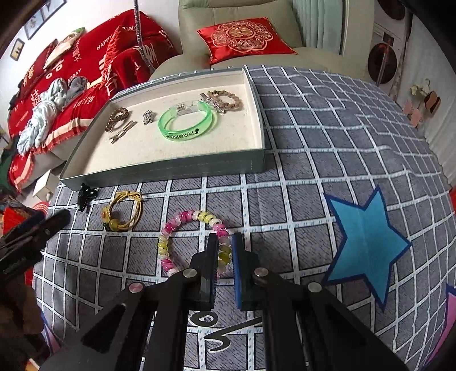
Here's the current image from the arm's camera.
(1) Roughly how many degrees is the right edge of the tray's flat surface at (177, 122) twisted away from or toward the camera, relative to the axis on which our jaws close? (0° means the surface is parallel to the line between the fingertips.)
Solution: Toward by 7 degrees.
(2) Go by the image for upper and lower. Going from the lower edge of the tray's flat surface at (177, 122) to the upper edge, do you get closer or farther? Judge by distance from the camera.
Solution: Farther.
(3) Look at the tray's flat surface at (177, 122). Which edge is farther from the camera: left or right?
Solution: Left.
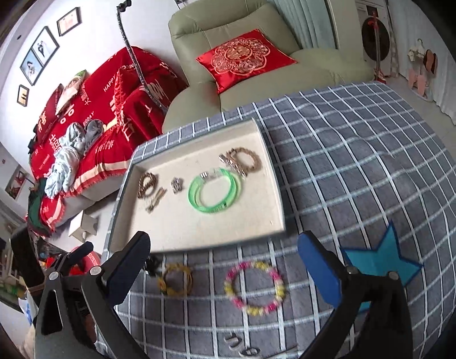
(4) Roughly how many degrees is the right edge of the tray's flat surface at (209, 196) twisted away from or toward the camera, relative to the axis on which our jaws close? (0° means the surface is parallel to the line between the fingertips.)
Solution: Toward by 21 degrees.
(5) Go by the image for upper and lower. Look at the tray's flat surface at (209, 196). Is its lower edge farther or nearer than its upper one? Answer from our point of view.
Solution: Nearer.
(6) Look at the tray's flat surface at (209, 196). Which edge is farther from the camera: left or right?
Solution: Left.
